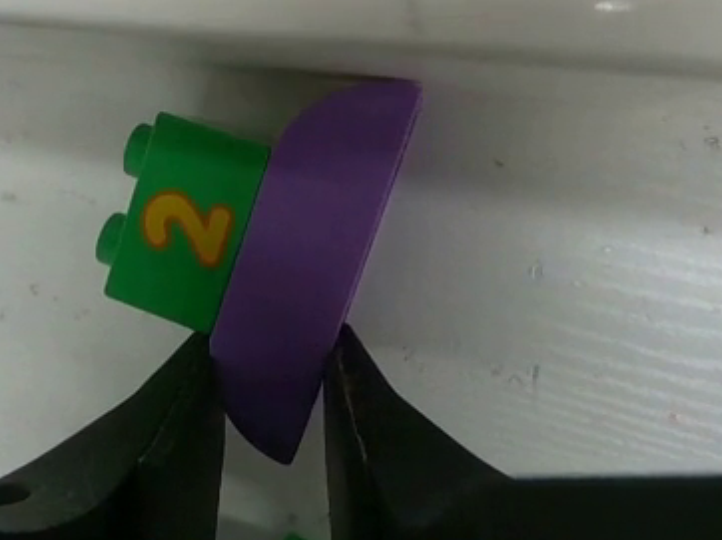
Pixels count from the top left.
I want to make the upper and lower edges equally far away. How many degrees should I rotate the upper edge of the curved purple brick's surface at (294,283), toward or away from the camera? turn it away from the camera by 11 deg
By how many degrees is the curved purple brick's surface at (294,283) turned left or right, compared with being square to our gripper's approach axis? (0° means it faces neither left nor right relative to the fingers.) left by 6 deg
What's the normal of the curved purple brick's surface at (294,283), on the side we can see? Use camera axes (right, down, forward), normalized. x=-0.01, y=0.18, z=-0.98
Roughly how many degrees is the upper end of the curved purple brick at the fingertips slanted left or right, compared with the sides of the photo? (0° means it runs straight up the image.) right by 19 deg
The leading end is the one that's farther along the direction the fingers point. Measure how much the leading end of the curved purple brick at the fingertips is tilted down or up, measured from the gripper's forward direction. up by 49 deg
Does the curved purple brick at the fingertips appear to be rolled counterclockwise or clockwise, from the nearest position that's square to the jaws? clockwise
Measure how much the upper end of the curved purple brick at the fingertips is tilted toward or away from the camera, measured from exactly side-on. toward by 10 deg
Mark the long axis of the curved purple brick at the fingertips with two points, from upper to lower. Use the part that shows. (368,68) and (240,447)
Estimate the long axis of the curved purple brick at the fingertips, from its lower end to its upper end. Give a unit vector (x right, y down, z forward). x=0.33, y=-0.93, z=-0.16
